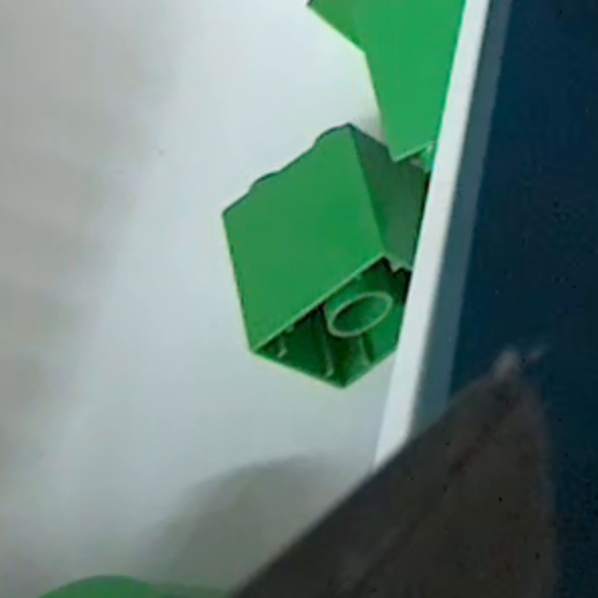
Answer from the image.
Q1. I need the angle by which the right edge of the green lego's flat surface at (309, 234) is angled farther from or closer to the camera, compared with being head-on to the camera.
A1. Closer by 41°.

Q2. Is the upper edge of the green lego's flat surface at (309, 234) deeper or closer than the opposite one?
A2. Deeper.

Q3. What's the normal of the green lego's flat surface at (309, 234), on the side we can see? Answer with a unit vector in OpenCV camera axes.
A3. x=-0.62, y=-0.33, z=-0.72

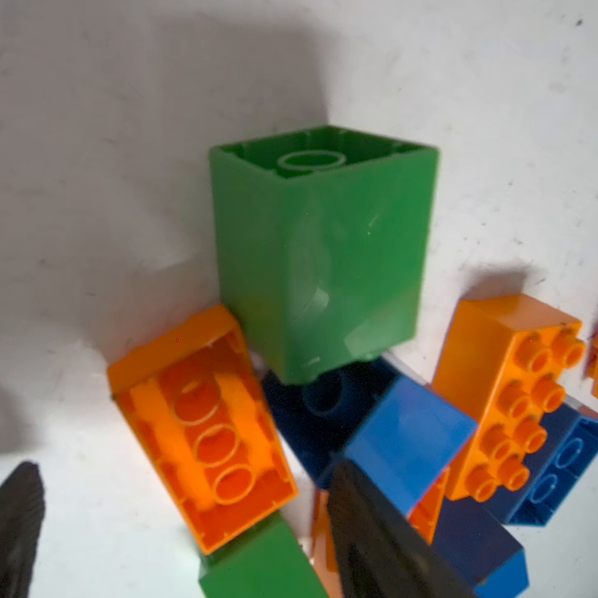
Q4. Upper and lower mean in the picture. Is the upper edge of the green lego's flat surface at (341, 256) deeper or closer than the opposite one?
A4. Closer.

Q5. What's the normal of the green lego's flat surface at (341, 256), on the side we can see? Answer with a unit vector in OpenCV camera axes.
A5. x=0.51, y=0.46, z=-0.73

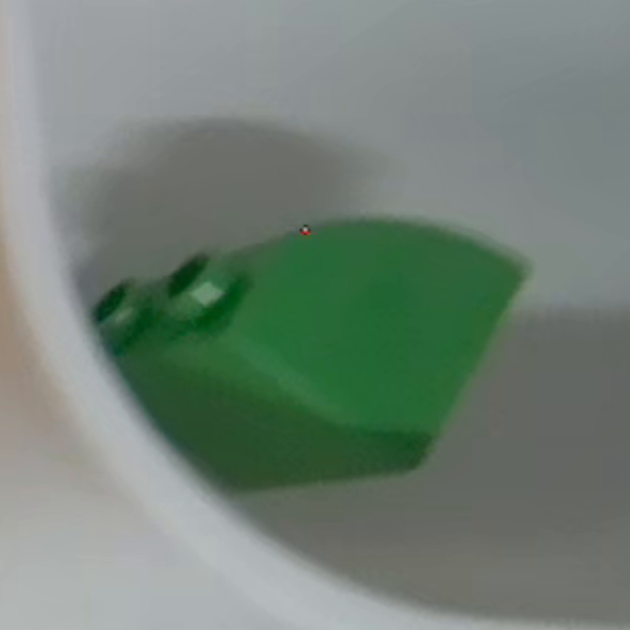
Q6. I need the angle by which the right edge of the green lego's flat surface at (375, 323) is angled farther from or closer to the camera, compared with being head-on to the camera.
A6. Farther by 38°.

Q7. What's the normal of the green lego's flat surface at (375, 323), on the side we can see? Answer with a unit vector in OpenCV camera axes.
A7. x=0.59, y=-0.16, z=-0.79

